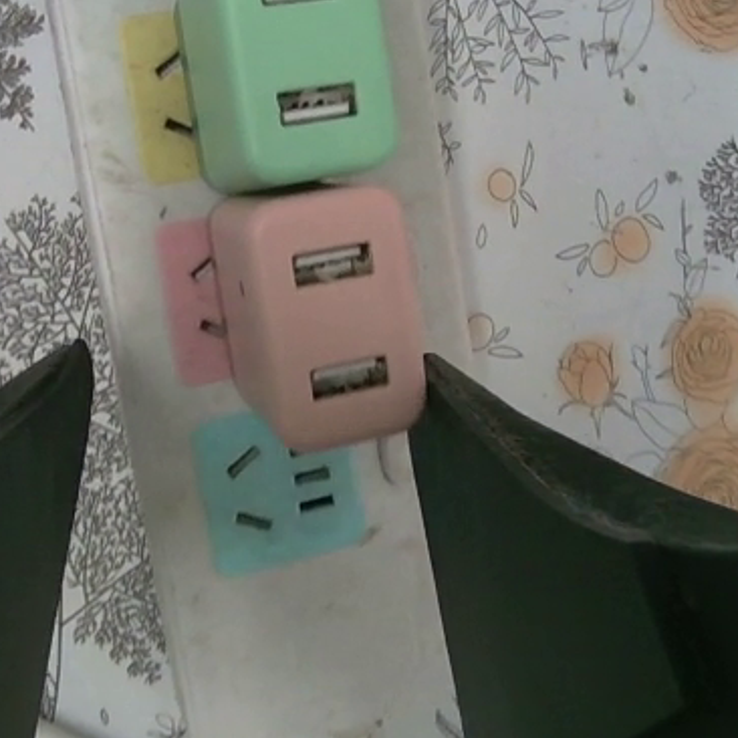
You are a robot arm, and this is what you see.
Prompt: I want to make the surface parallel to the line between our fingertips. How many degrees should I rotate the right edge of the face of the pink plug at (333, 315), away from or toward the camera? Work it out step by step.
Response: Normal (right, down, forward): [0.30, 0.19, -0.93]
Line between the fingertips: [0.99, 0.00, 0.14]
Result: Turn it 10° toward the camera.

